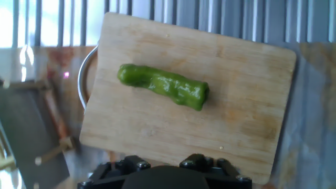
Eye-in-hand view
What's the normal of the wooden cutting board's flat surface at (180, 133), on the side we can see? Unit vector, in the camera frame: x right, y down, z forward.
x=0.00, y=0.05, z=-1.00

